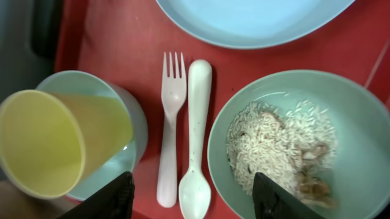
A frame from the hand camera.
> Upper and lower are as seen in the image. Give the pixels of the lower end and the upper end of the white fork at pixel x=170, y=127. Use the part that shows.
x=165, y=207 and x=175, y=52
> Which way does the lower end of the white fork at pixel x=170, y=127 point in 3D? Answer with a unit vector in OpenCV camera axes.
x=-0.08, y=0.99, z=0.12
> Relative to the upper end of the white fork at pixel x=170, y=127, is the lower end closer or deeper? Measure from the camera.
deeper
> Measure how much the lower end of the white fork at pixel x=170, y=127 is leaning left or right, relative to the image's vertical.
4 degrees left
